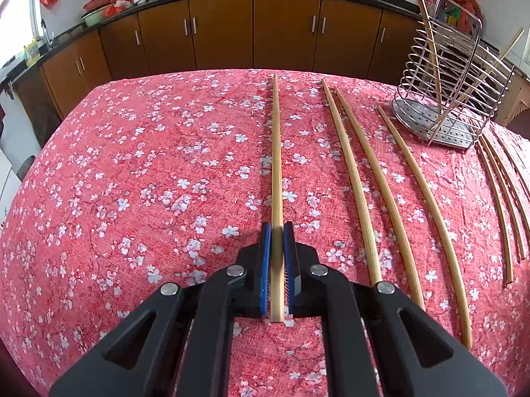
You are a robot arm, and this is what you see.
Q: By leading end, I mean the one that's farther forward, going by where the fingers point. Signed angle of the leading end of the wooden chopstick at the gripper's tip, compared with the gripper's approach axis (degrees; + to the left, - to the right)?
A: 0
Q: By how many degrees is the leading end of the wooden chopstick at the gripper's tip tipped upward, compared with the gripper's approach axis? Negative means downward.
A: 35
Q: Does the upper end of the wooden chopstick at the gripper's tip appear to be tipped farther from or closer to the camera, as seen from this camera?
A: farther
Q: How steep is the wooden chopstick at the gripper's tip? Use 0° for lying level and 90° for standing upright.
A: 1°
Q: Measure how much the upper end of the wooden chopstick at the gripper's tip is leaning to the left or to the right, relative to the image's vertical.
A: 0°
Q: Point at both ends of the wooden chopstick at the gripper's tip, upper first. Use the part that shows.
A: x=276, y=74 and x=278, y=321
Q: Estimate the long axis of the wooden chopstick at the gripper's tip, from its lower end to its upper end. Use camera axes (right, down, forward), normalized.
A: [0.03, -0.84, 0.55]
